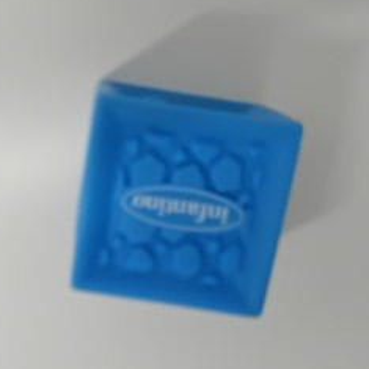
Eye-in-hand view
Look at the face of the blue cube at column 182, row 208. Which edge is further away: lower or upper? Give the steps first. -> Normal (right, down, forward): [0.09, 0.16, -0.98]
Result: the lower edge
